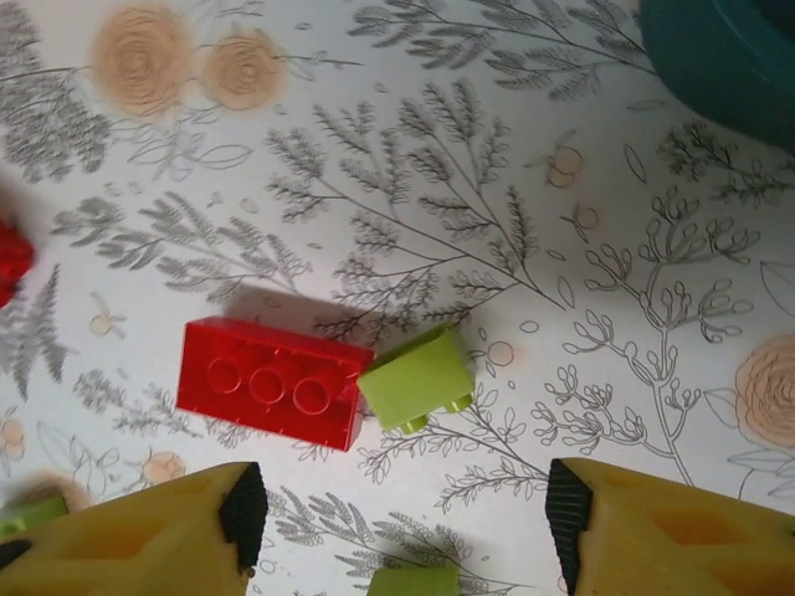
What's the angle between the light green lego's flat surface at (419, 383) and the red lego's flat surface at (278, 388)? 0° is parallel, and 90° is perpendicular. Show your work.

Normal (right, down, forward): [-0.17, 0.10, -0.98]
Other normal: [-0.18, 0.06, -0.98]
Result: 3°

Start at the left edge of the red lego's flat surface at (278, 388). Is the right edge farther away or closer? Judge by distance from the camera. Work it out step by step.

Normal (right, down, forward): [-0.18, 0.06, -0.98]
Result: Closer

